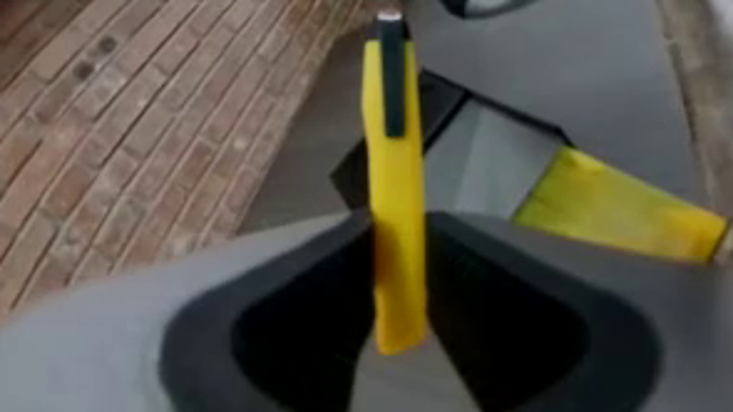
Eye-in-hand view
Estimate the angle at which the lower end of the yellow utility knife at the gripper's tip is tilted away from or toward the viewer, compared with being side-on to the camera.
Away by 5 degrees.

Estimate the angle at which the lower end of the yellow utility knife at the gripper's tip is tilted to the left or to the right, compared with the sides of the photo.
Right by 3 degrees.

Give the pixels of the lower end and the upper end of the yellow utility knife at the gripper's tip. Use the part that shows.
403,353 and 387,13

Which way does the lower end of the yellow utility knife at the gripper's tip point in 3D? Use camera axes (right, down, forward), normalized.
(0.04, 0.99, 0.14)

